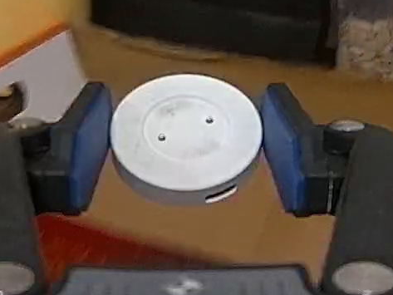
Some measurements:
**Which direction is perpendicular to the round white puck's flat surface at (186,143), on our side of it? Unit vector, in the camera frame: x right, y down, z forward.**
x=-0.07, y=-0.51, z=-0.86

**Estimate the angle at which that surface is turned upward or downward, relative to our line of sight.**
up by 31 deg

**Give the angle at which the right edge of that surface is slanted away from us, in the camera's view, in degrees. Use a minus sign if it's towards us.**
-6

